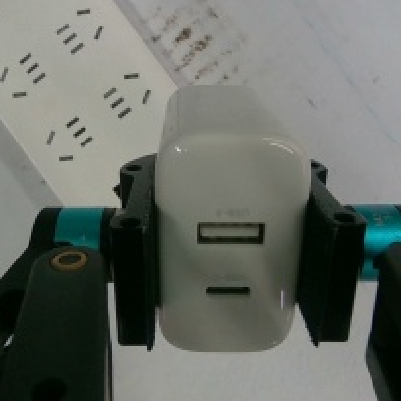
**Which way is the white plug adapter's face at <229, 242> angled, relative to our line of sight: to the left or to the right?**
Right

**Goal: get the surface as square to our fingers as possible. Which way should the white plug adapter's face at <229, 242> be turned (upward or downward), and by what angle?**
0°

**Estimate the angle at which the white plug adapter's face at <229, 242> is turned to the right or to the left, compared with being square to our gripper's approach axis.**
Right by 1°

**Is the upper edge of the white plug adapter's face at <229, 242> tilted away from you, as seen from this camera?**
No

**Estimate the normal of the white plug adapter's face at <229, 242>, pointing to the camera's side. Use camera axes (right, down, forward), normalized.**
x=0.07, y=0.39, z=-0.92

